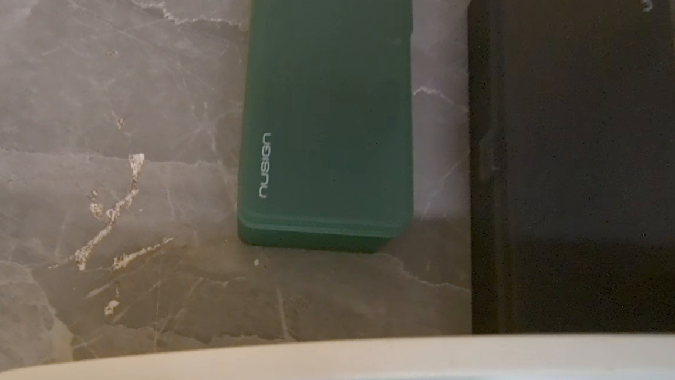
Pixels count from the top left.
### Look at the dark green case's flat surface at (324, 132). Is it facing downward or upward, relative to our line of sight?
Up

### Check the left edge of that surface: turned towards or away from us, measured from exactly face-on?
Towards

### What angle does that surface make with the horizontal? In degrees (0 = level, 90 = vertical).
1°

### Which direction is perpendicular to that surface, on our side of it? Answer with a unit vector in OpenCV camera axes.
(0.24, -0.51, -0.83)

